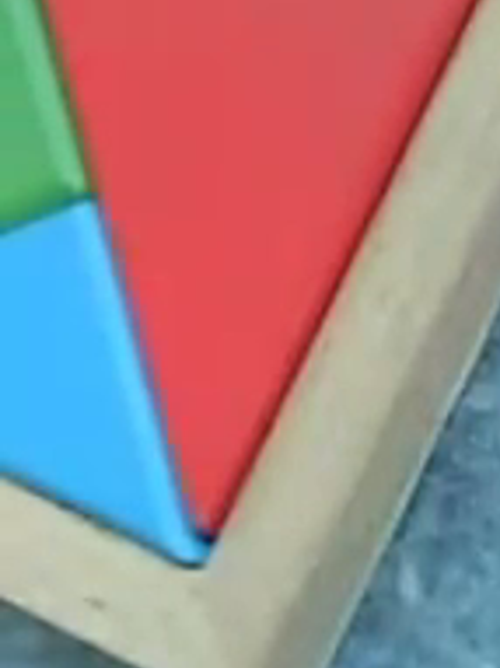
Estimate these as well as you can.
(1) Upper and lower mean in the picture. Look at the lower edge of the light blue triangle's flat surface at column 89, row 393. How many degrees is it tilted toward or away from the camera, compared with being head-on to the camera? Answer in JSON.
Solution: {"direction": "toward", "degrees": 7}
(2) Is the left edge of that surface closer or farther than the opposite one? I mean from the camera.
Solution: farther
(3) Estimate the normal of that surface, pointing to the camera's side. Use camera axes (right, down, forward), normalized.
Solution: [-0.56, -0.12, -0.82]
